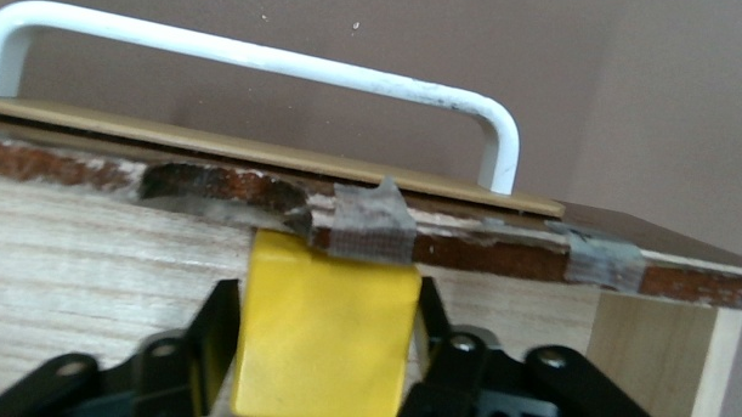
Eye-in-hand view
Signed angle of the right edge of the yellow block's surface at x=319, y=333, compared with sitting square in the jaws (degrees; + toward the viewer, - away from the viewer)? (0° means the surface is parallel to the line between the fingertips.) -4
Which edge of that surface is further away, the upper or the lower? lower
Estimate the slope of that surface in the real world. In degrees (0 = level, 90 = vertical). 8°
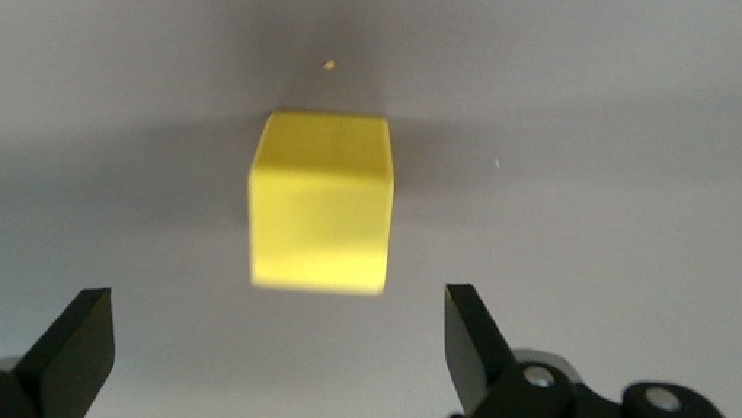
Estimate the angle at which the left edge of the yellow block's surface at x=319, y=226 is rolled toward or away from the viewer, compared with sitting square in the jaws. away by 6°
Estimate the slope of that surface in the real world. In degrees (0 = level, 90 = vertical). 4°
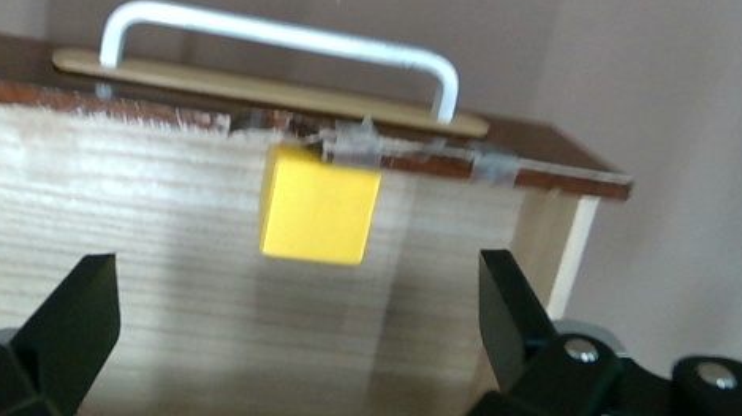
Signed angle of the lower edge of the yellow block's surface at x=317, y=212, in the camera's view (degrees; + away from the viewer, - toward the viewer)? 31
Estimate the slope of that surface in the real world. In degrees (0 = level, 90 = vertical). 4°
